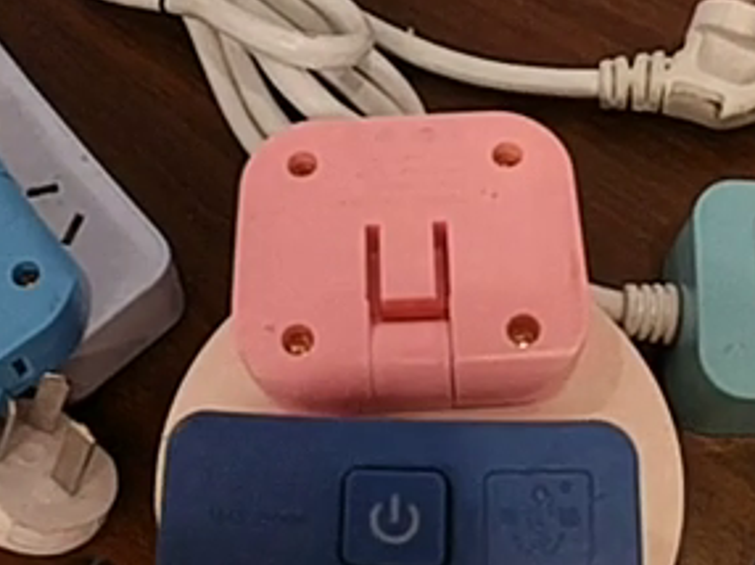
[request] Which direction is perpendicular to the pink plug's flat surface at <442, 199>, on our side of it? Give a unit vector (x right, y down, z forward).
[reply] x=-0.08, y=-0.37, z=-0.93
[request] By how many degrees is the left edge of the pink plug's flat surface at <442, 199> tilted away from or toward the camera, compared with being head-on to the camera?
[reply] 1 degree away
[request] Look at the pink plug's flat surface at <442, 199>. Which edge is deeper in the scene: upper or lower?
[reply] Upper
